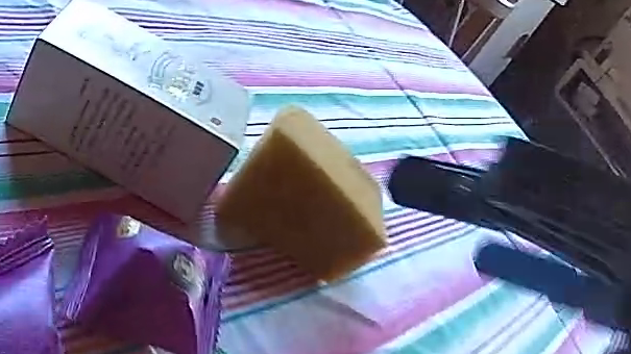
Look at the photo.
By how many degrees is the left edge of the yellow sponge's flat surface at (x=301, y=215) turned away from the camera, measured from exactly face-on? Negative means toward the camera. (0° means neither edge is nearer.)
8
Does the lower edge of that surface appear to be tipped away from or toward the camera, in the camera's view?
away from the camera
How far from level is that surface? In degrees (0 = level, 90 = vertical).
87 degrees
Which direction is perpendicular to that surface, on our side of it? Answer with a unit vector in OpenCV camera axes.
(-0.10, 0.48, -0.87)
